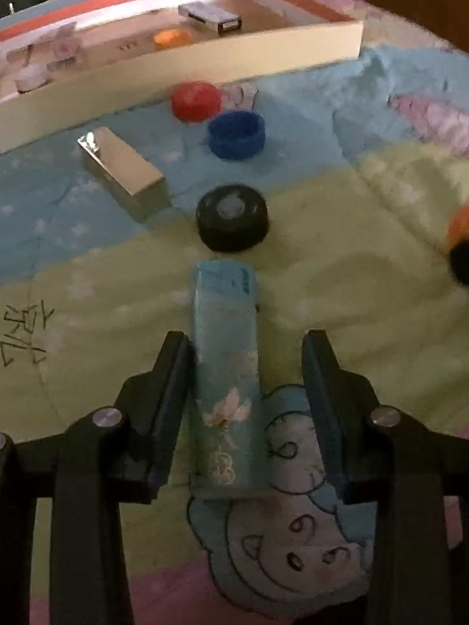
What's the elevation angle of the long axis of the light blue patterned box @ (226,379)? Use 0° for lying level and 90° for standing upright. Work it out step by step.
Ends: upper (220,259); lower (233,498)
Axis, lower to upper (right, down, forward): (-0.05, -0.87, 0.49)
Up: (-0.04, -0.50, -0.86)
Result: 1 degree.
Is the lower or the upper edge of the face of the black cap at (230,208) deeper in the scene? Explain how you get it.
Normal (right, down, forward): (-0.08, -0.46, -0.89)
Result: Upper.
